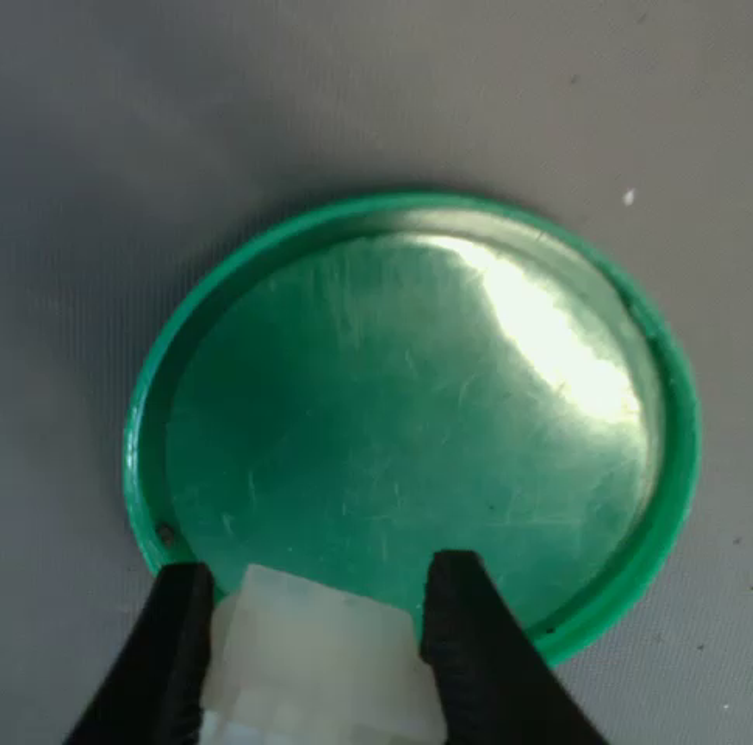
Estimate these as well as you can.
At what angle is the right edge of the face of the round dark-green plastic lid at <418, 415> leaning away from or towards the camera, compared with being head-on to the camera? 8° away from the camera
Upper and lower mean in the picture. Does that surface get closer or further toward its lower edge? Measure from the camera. further
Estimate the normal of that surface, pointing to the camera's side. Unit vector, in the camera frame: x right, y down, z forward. [0.08, 0.37, -0.93]
